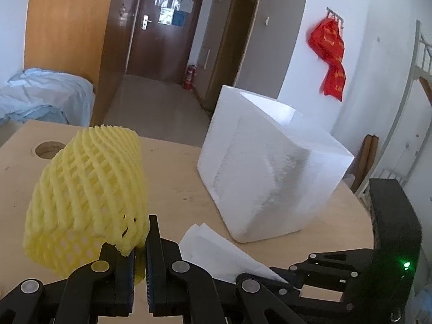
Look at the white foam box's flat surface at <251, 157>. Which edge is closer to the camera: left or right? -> Right
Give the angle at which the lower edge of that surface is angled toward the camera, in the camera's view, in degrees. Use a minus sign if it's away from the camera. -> 4
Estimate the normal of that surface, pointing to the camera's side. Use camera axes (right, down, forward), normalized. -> [-0.84, -0.04, -0.54]
